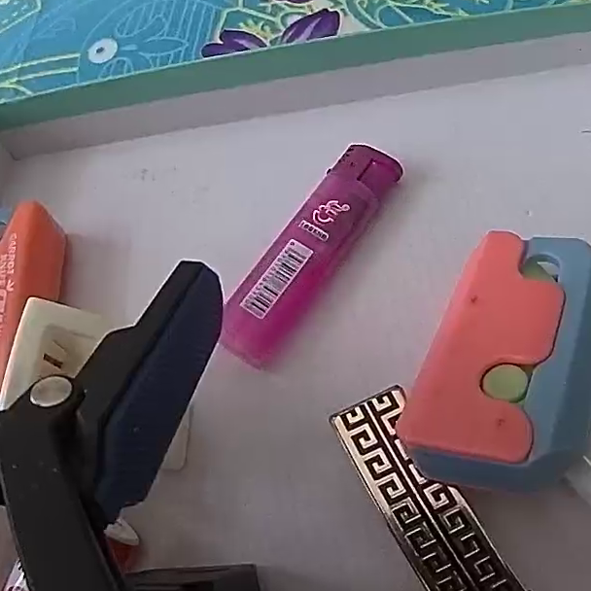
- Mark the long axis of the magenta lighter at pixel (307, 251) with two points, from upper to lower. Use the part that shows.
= (381, 149) and (233, 353)
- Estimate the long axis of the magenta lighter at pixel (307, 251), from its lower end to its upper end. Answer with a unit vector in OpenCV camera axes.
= [0.56, -0.79, 0.23]
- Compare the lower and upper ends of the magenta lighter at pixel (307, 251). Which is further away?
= the upper end
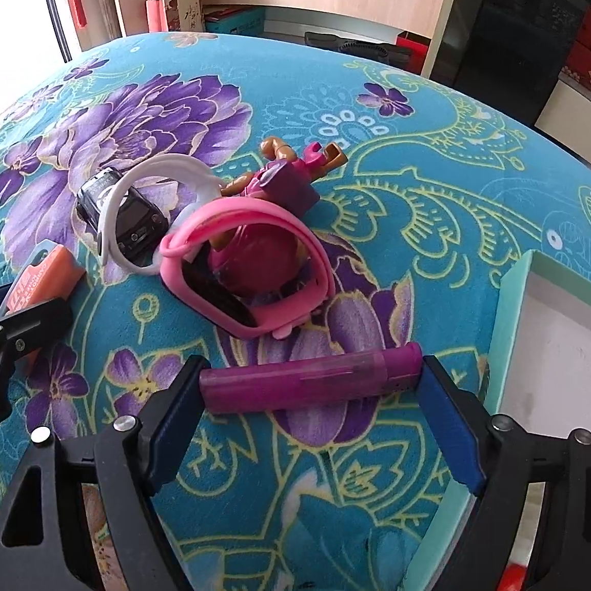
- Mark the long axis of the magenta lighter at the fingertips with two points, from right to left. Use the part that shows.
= (423, 362) and (200, 394)
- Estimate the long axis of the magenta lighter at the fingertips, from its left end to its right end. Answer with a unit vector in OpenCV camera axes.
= [0.99, -0.13, 0.03]
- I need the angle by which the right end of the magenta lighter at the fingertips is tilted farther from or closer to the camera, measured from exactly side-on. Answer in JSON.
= {"direction": "farther", "degrees": 3}
